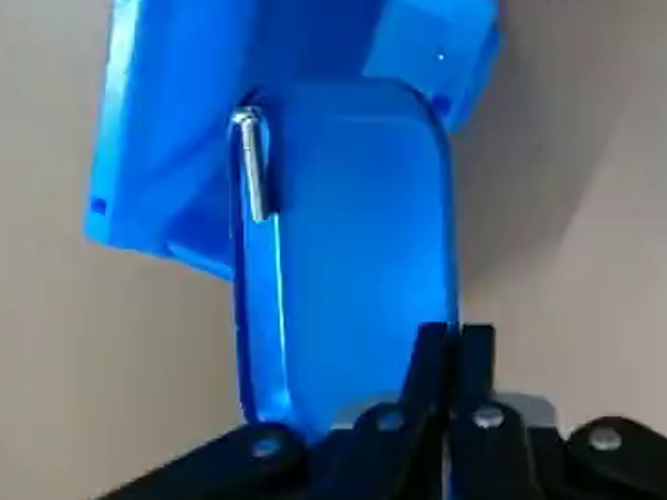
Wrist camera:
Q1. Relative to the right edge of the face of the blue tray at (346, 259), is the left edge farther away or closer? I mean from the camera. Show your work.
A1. Normal (right, down, forward): x=-0.29, y=0.24, z=-0.92
Result: Farther away

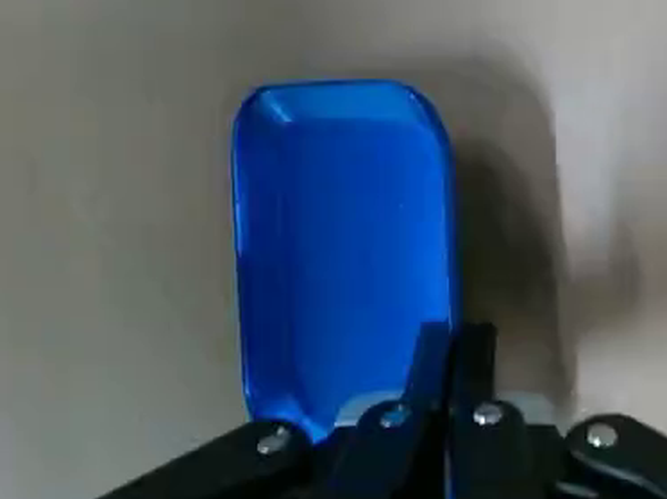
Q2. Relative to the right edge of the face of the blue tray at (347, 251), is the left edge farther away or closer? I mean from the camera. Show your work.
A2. Normal (right, down, forward): x=-0.49, y=0.25, z=-0.84
Result: Farther away

